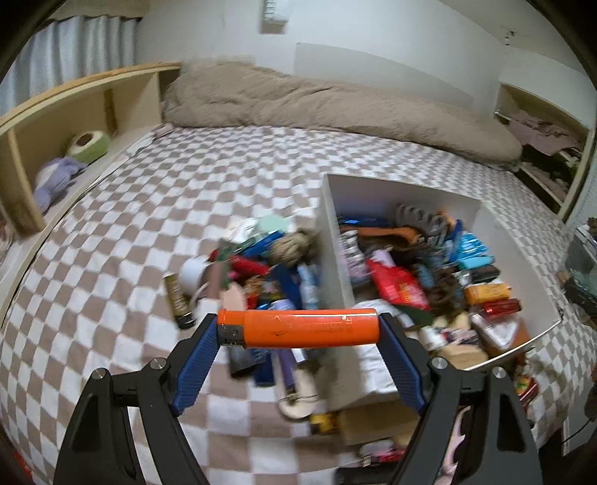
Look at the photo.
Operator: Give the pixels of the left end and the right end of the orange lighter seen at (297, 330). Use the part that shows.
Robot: (215, 326) and (380, 326)
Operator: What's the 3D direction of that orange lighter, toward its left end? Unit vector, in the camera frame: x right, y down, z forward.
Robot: [-1.00, 0.01, 0.02]
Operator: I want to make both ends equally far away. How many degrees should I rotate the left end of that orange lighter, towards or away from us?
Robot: turn it towards us by 2 degrees
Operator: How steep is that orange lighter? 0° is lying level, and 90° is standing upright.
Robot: 10 degrees
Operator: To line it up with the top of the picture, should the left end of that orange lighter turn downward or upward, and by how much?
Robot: 0 degrees
